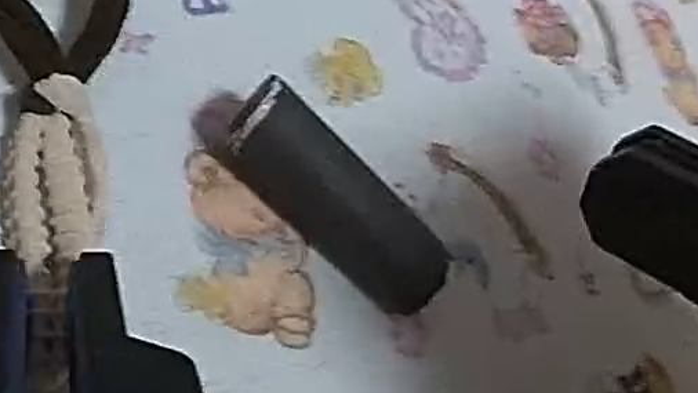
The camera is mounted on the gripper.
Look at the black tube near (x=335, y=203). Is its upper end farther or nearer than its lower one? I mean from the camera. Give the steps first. Ends: upper (x=239, y=106); lower (x=428, y=301)
Axis, lower to upper (right, down, forward): [-0.67, -0.68, -0.29]
Result: nearer
